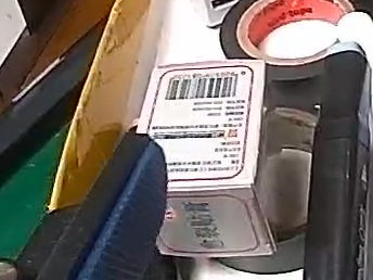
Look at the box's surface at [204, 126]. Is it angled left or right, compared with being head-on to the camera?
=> Left
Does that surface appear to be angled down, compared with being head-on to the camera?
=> Nope
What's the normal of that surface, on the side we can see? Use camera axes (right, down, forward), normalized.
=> x=-0.25, y=-0.61, z=-0.75
